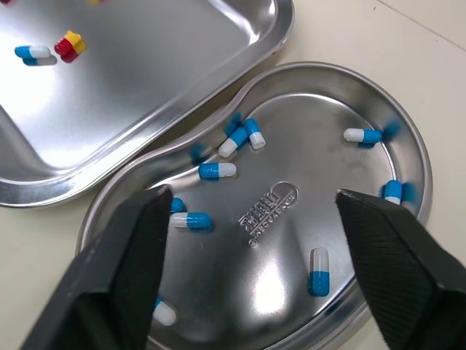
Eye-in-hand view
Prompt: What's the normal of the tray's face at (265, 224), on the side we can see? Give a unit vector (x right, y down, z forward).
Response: [0.01, -0.38, -0.92]

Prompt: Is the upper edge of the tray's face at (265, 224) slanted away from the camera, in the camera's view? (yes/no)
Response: yes

